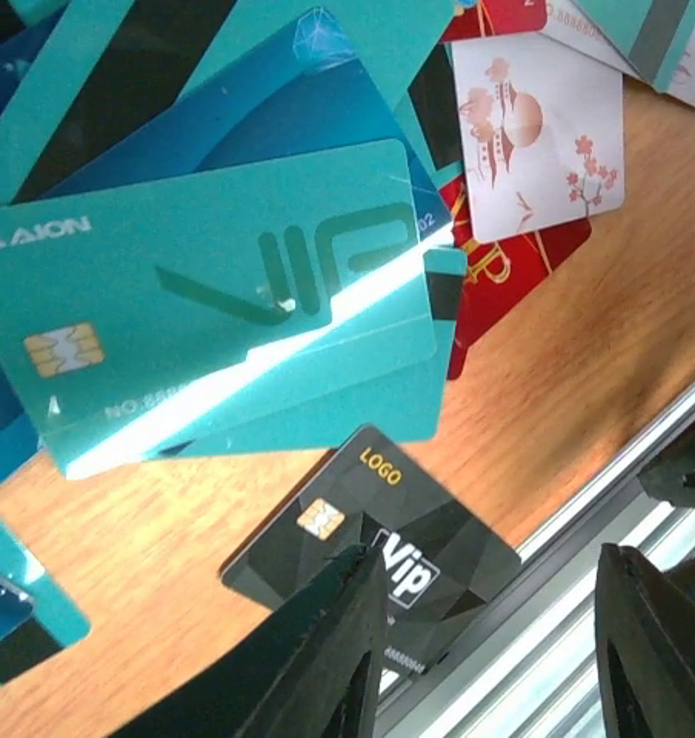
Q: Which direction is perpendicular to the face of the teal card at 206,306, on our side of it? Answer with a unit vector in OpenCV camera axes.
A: (0.31, 0.36, -0.88)
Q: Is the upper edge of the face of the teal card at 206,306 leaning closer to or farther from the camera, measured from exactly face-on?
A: Closer
